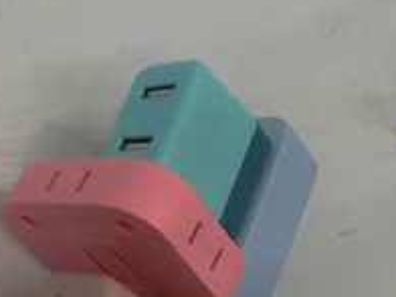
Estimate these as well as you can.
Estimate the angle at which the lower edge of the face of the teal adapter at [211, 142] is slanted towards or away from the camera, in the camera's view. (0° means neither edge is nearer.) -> Towards by 5°.
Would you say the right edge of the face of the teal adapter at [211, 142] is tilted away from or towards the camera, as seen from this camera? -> Away.
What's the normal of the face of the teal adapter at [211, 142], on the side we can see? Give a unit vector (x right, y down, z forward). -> x=0.77, y=-0.05, z=-0.64
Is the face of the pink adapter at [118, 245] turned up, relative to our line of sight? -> Nope.
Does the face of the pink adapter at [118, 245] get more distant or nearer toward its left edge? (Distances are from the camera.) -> More distant.
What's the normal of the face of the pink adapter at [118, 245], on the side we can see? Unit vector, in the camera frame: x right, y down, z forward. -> x=-0.39, y=0.75, z=-0.54
